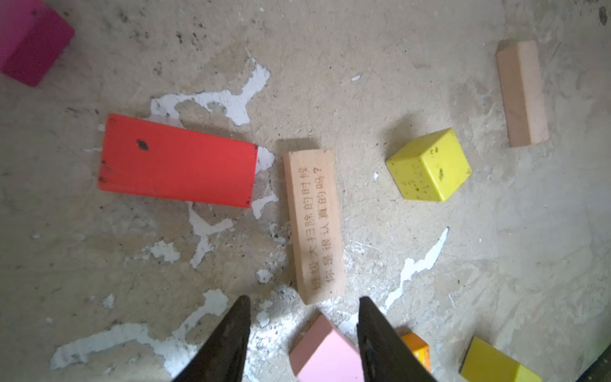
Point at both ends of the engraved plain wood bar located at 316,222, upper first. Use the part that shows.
309,149 and 324,302
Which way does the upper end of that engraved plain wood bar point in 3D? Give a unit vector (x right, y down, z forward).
x=-0.11, y=-0.99, z=-0.05
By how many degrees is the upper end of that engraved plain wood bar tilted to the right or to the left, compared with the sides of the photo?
6° to the left
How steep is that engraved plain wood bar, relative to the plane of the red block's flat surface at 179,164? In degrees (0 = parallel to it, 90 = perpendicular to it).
0°
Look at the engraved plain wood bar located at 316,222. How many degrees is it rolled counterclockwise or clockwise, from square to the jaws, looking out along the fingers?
6° counterclockwise
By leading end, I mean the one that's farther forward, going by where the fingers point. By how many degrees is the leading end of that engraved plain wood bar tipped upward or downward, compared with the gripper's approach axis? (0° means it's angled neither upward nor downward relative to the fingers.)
66° upward
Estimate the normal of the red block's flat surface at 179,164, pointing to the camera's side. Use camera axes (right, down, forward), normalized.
x=0.32, y=0.01, z=-0.95
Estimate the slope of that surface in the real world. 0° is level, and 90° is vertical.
0°
